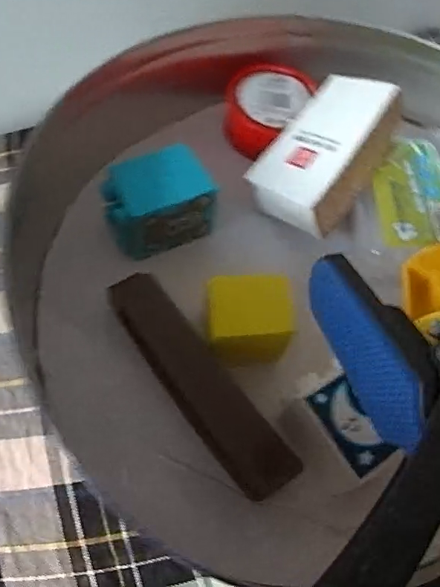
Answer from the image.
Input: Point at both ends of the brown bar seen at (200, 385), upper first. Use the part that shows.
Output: (125, 277) and (278, 489)
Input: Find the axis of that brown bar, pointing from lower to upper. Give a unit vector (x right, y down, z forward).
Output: x=-0.59, y=-0.72, z=0.37
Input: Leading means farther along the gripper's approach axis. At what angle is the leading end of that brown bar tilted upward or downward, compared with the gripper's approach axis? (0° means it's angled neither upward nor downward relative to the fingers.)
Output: up by 20 degrees
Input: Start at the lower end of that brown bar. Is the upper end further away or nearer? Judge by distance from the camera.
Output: further away
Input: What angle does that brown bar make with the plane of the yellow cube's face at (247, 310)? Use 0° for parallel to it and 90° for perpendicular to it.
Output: 0 degrees
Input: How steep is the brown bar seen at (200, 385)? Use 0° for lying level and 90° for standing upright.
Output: 1 degree
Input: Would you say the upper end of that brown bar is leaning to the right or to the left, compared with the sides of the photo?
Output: left
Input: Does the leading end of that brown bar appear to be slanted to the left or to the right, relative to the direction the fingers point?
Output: left
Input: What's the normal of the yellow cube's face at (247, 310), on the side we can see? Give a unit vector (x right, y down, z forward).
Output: x=0.12, y=-0.53, z=-0.84
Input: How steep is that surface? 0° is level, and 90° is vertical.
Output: 2 degrees
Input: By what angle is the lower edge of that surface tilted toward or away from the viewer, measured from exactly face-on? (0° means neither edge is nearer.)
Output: toward by 30 degrees
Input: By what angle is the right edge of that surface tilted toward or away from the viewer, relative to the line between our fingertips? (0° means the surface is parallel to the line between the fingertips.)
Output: toward by 3 degrees
